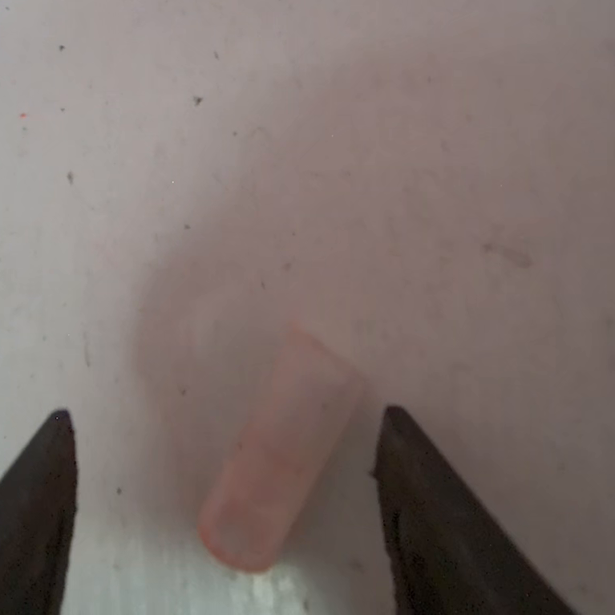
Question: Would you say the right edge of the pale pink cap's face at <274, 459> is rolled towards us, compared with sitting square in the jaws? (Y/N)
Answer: Y

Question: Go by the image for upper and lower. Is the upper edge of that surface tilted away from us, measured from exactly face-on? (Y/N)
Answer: N

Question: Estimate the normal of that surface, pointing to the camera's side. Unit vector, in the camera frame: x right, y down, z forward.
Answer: x=-0.20, y=0.17, z=-0.96

